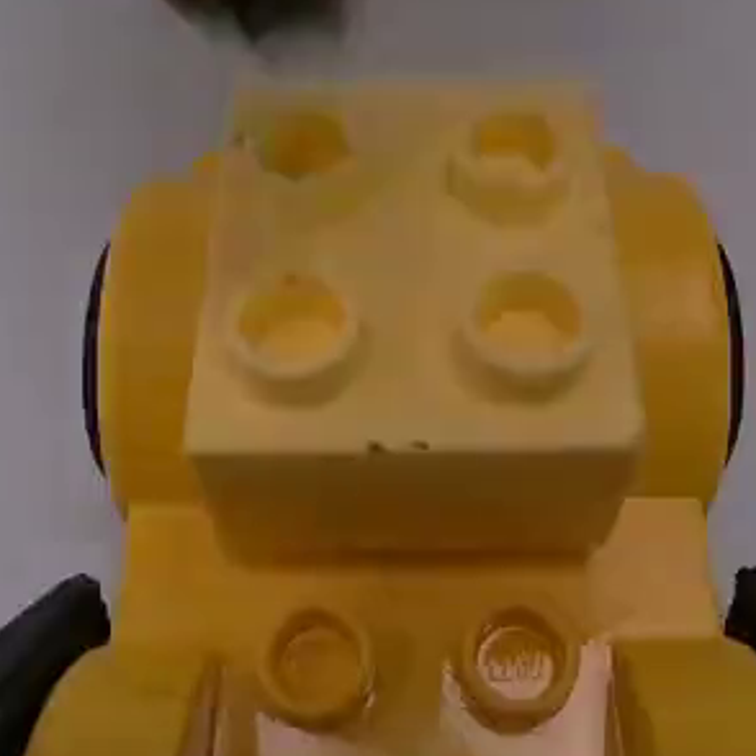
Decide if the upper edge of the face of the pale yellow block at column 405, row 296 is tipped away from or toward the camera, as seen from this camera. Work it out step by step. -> Normal (right, down, forward): x=-0.04, y=-0.42, z=-0.91
Result: away from the camera
